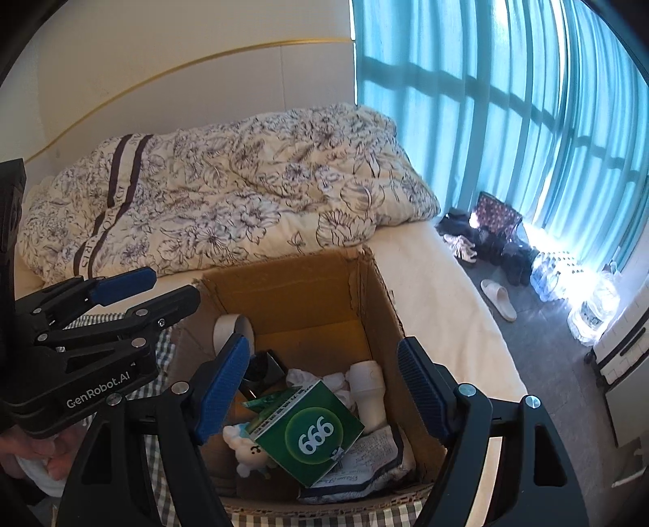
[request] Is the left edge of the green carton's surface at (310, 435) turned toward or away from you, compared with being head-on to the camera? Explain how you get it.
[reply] Normal (right, down, forward): [0.43, -0.46, -0.78]
Result: Toward
